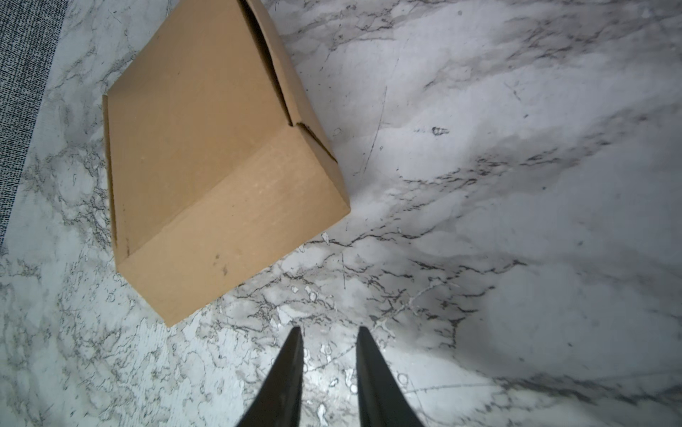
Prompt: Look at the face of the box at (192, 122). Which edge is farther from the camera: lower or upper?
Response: upper

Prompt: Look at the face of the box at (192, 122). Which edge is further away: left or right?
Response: left

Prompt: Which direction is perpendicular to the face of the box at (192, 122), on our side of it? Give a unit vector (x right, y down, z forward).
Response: [-0.39, -0.15, -0.91]

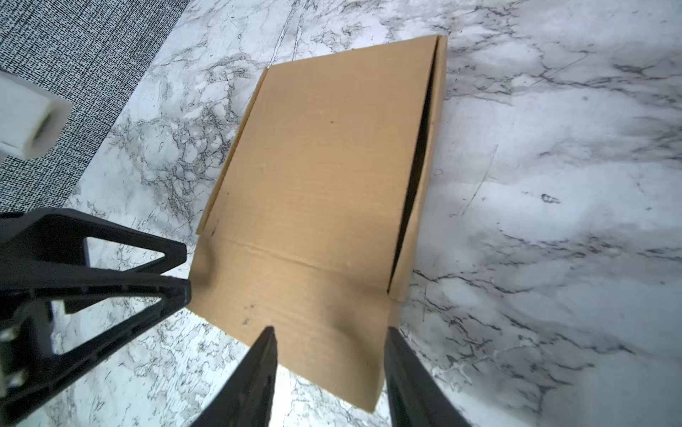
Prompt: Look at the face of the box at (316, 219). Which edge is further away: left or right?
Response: left

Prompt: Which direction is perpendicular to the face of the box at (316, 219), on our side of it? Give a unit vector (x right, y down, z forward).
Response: [-0.37, -0.31, -0.88]

